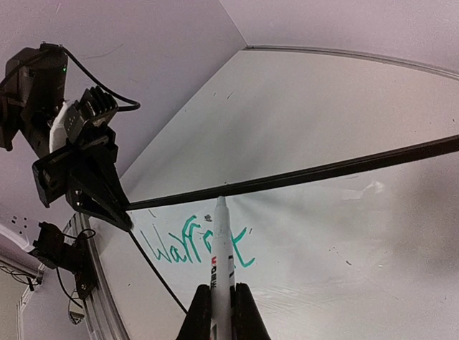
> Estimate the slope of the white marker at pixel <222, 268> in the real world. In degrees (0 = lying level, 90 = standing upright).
17°
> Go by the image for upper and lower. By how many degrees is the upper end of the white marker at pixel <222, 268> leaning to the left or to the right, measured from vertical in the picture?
right by 1°
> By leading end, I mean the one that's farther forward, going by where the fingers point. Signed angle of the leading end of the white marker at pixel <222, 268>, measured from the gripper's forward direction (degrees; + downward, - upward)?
-4
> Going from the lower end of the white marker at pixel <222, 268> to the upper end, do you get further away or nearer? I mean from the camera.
further away
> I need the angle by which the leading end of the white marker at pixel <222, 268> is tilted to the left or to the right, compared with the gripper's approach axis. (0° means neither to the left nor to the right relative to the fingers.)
0°
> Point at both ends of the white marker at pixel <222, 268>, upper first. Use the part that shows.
<222, 197> and <221, 339>
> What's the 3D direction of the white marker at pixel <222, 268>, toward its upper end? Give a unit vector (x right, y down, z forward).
x=-0.02, y=-0.51, z=0.86
